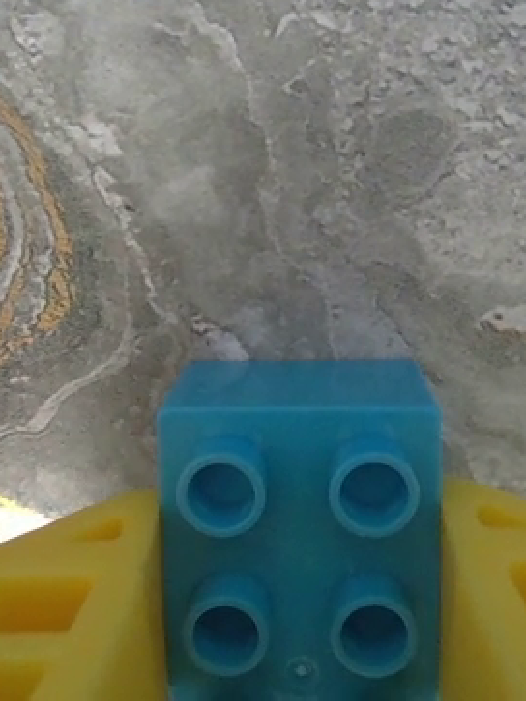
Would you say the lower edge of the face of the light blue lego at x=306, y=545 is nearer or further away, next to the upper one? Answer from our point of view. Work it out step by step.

Normal (right, down, forward): [-0.04, 0.20, -0.98]
Result: Further away

